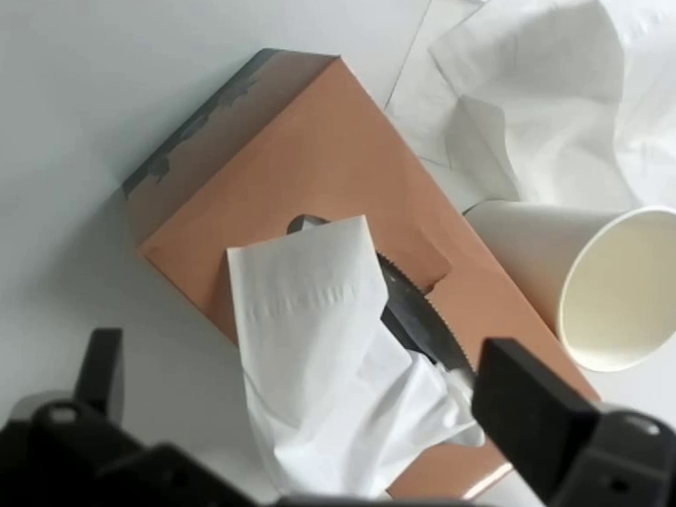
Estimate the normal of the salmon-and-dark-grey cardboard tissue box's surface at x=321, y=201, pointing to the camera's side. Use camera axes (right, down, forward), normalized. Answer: x=0.35, y=0.32, z=-0.88
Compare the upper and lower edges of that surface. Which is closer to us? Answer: Upper.
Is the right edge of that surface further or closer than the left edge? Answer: Further.
